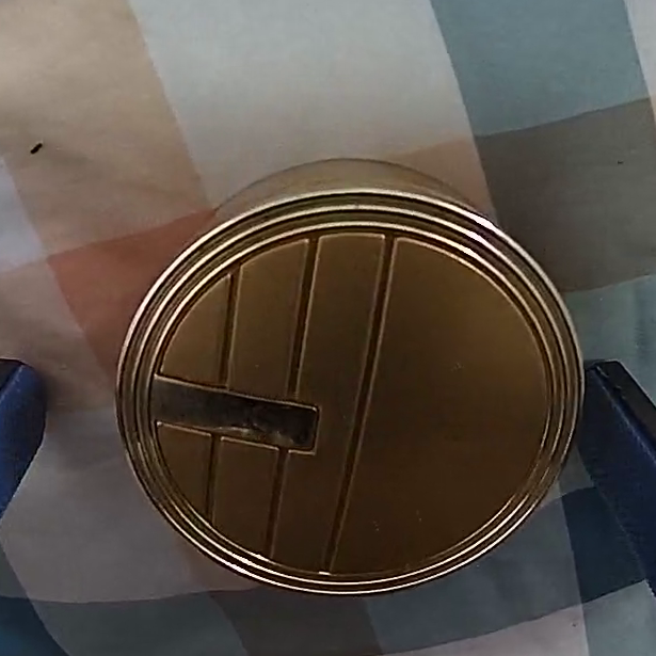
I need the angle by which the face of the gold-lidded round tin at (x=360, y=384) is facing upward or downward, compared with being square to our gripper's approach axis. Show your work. Normal (right, down, forward): x=-0.01, y=0.34, z=-0.94
Fingers: x=-0.04, y=-0.46, z=0.89
Result: Up by 8°
